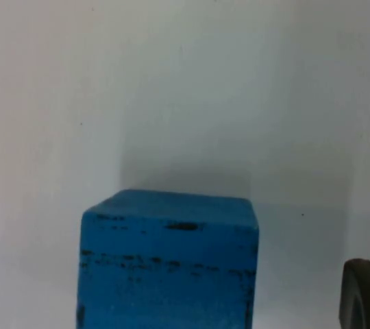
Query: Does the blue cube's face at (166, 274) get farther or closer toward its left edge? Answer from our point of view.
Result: farther
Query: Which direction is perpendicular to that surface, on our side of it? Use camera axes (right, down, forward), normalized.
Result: x=-0.12, y=0.04, z=-0.99
